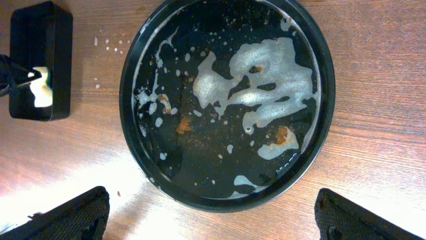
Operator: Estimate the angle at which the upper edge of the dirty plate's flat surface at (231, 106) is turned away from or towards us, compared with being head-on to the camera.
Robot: Away by 3°.
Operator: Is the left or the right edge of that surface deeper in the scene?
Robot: Left.
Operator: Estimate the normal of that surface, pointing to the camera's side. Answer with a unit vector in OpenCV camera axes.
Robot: (-0.42, 0.00, -0.91)
